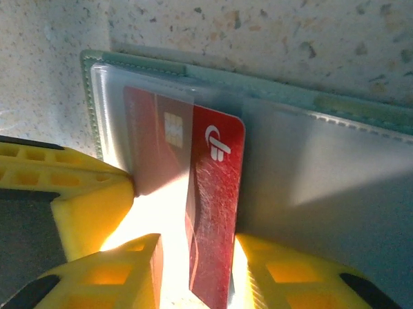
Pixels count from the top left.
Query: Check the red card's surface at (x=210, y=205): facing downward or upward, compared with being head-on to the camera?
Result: Down
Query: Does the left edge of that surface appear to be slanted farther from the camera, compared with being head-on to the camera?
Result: Yes
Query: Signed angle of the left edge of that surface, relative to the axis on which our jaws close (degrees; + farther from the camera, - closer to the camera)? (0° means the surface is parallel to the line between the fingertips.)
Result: 43
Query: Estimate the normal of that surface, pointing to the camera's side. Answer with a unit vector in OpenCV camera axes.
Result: (-0.65, 0.34, -0.68)
